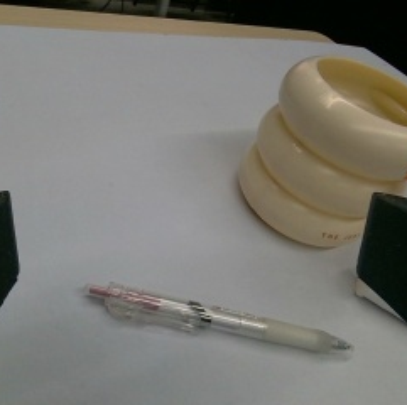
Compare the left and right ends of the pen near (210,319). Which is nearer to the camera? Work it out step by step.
Ends: left (84,295); right (352,345)
Axis, right to left (right, down, forward): x=-0.95, y=-0.22, z=-0.22
Result: the left end
